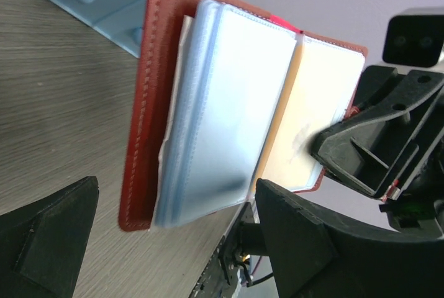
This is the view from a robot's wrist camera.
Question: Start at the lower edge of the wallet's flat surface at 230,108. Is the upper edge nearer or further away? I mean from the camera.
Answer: nearer

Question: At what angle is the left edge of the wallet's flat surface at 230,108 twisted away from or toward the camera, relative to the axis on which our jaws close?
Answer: toward the camera by 36 deg

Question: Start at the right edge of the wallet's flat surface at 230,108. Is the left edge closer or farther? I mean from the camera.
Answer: closer

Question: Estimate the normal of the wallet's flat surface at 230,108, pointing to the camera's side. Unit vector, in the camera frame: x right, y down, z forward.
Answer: [0.70, 0.37, -0.62]

